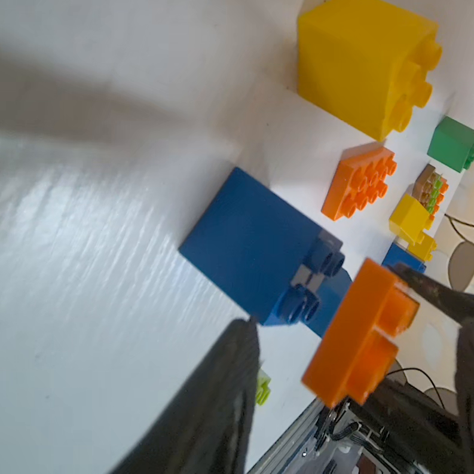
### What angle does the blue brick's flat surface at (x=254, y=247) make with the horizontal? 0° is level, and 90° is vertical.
84°

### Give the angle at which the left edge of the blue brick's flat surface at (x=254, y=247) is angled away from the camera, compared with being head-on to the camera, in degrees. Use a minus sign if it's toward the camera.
19

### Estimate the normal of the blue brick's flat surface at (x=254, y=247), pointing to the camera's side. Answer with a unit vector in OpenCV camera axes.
x=-0.36, y=-0.13, z=-0.92

